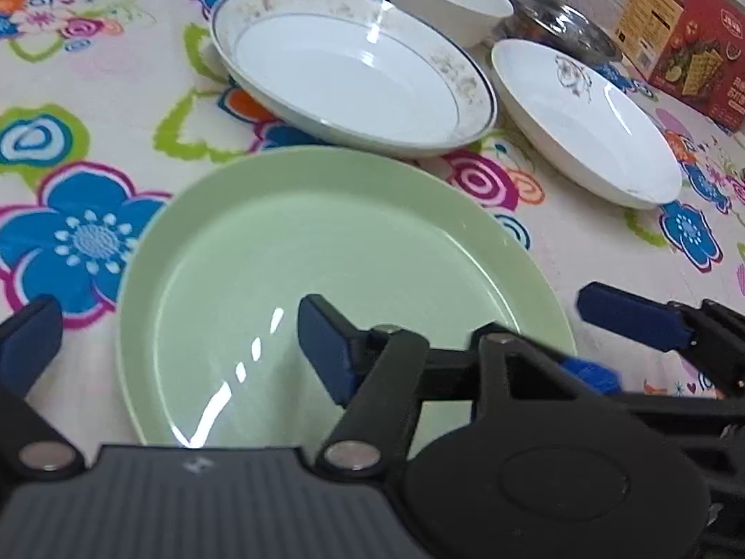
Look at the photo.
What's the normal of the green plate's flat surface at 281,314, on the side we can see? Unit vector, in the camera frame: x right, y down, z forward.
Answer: x=0.40, y=-0.50, z=-0.77
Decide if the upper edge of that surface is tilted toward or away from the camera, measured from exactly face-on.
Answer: Away
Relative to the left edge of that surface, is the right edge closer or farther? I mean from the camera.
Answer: Farther
